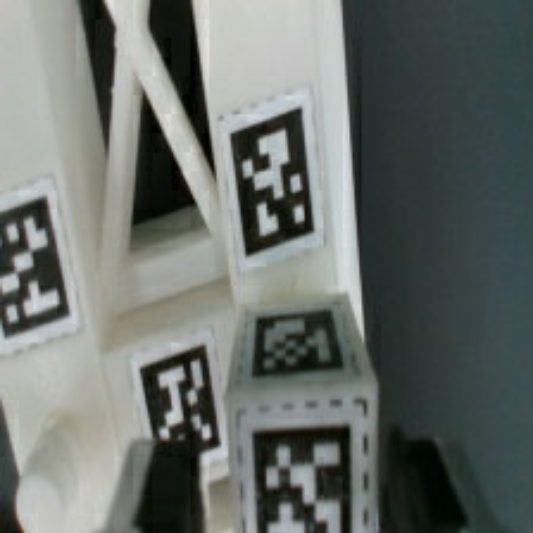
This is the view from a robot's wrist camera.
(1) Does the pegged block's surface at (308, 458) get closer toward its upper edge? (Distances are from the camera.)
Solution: Yes
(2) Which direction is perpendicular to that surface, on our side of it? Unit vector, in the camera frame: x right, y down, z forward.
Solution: x=-0.01, y=0.32, z=-0.95
